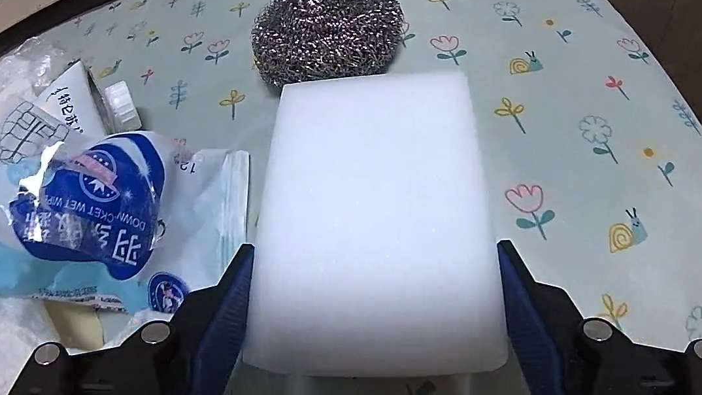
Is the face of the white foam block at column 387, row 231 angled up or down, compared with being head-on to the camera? up
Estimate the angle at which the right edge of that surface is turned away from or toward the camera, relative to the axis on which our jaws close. toward by 7°
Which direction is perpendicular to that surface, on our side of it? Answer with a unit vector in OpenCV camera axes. x=-0.18, y=-0.47, z=-0.86
